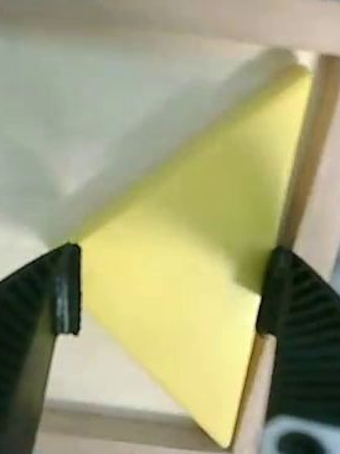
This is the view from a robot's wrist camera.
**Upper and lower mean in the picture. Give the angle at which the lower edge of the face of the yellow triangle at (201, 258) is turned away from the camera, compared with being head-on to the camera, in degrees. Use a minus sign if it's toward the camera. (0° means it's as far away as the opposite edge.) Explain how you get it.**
Normal (right, down, forward): [0.06, 0.47, -0.88]
Result: 31

